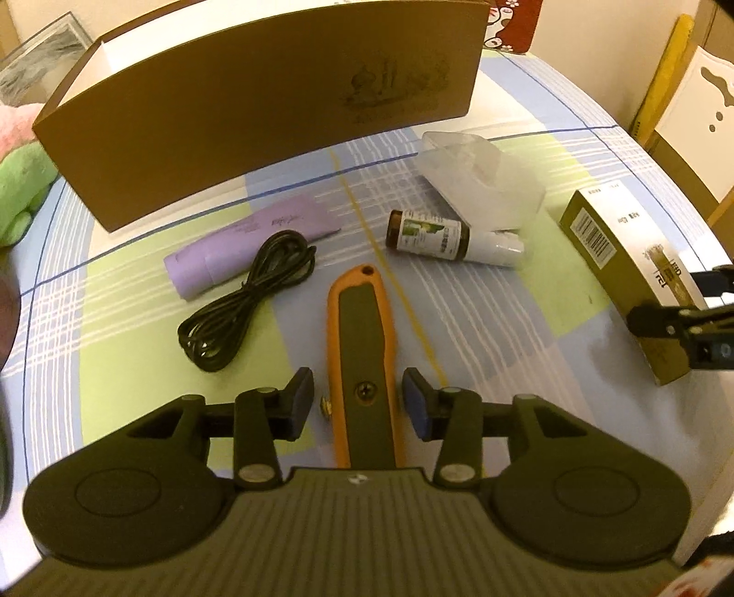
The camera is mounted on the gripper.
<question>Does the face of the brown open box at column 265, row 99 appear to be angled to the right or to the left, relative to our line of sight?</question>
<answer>right</answer>
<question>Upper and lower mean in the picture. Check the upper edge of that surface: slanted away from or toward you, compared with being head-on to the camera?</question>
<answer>toward</answer>
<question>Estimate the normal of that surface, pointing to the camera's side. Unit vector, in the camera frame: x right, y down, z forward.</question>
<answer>x=0.41, y=0.83, z=-0.38</answer>
